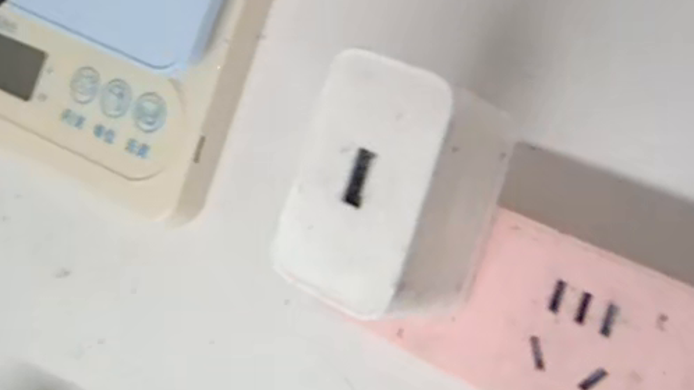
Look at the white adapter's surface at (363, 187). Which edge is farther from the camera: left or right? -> The left edge.
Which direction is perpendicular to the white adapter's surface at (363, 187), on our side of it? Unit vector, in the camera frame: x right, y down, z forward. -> [-0.35, -0.08, -0.93]
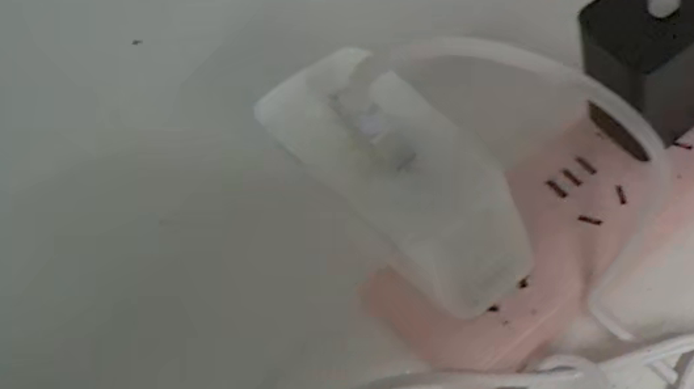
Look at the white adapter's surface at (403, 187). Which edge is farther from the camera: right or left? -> The left edge.
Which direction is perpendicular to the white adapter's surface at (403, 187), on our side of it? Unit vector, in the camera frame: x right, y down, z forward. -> [-0.18, -0.46, -0.87]
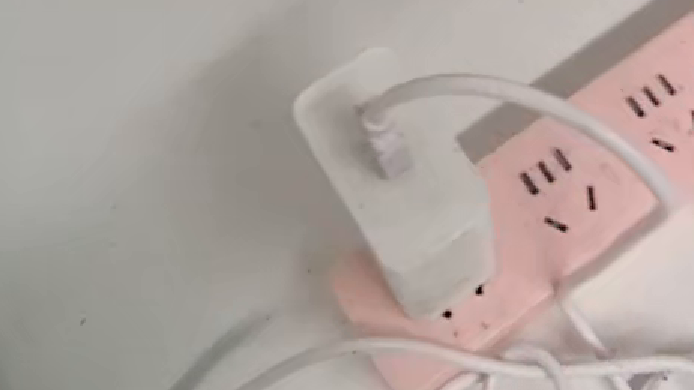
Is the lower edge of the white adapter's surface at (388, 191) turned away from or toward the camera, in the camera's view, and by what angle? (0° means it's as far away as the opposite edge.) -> 18° toward the camera.
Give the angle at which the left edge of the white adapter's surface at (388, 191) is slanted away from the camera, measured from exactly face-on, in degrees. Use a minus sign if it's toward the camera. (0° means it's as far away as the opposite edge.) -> 7
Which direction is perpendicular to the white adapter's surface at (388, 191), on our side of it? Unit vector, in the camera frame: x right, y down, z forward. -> [-0.16, -0.30, -0.94]
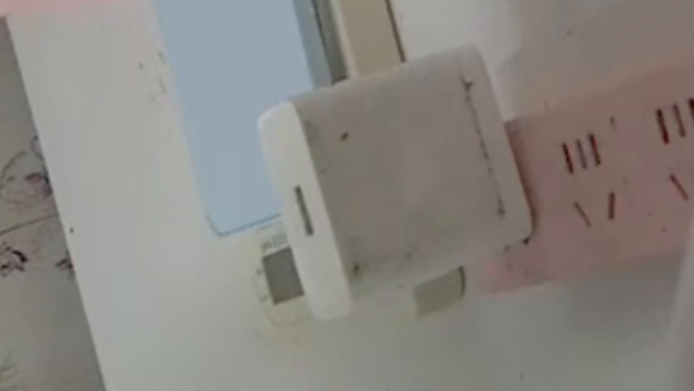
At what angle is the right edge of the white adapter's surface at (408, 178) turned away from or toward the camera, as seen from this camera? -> 24° away from the camera.
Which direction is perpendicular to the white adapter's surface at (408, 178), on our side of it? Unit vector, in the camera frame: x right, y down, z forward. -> [0.36, -0.12, -0.93]
